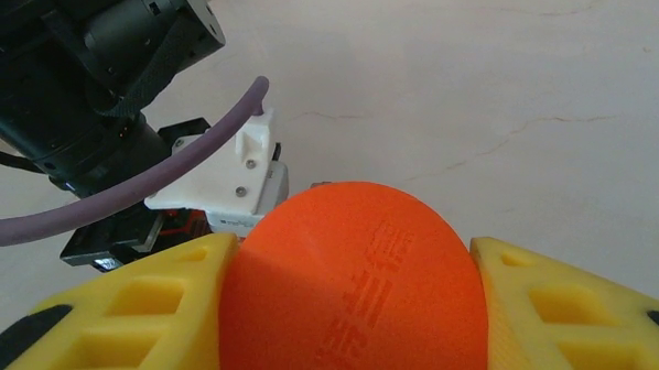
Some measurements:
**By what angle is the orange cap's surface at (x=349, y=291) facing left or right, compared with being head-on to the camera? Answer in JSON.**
{"direction": "right", "degrees": 2}

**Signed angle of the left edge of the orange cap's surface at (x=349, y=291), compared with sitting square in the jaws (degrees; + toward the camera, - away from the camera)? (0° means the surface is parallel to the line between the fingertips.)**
2

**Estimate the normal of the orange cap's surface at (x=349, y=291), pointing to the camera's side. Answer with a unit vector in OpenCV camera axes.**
(-0.01, -0.35, -0.94)

